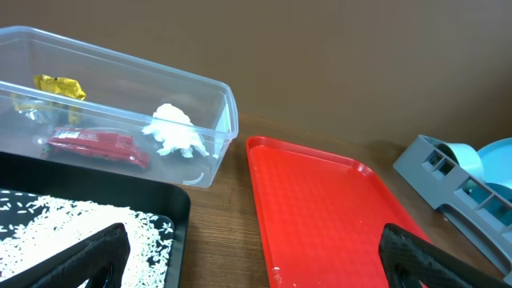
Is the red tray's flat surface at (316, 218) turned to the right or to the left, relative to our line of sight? Right.
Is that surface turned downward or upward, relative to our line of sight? Up.
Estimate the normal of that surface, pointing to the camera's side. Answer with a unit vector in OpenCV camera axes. (0.34, -0.81, -0.47)
